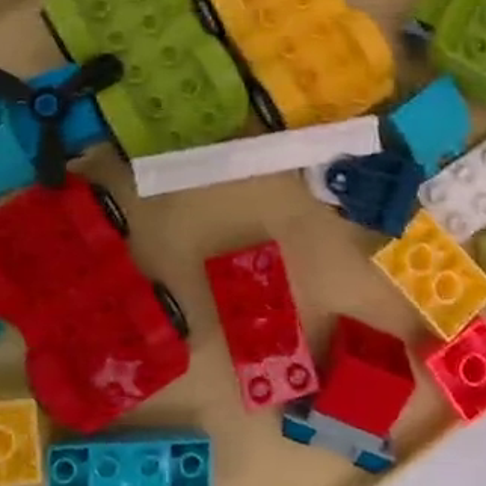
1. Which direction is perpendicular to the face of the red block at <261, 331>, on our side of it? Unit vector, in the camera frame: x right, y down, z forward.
x=0.02, y=0.05, z=-1.00
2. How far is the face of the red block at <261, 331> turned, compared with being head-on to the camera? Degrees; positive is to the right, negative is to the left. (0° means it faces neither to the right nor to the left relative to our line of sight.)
3
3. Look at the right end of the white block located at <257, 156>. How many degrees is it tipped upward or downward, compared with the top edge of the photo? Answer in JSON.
{"direction": "up", "degrees": 11}
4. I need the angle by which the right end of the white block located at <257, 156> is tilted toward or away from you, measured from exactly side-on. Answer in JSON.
{"direction": "away", "degrees": 7}
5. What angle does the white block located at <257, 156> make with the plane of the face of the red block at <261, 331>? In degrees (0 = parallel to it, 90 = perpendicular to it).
3°
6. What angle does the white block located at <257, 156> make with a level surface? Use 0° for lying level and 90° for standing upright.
0°
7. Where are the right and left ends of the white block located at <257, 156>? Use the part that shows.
<380, 131> and <135, 181>
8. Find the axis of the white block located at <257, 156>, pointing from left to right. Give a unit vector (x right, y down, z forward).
x=0.98, y=-0.21, z=0.06
